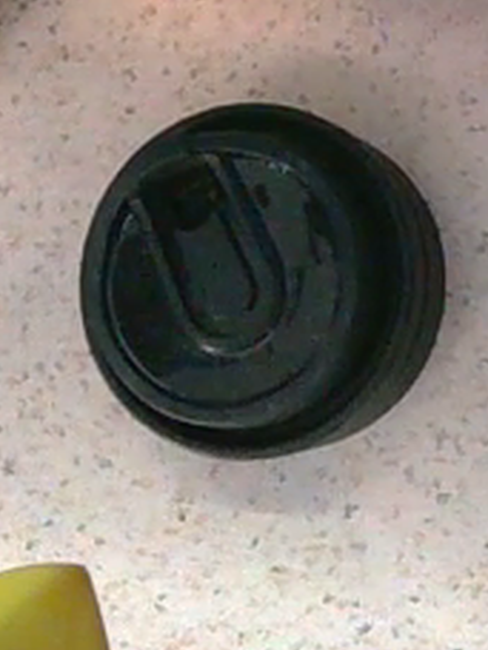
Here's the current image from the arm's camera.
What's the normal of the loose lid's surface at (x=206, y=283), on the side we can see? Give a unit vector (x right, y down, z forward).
x=-0.39, y=0.00, z=-0.92
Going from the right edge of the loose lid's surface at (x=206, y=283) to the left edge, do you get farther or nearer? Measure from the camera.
farther
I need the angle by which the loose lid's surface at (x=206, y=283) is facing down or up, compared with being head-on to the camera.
up by 2 degrees
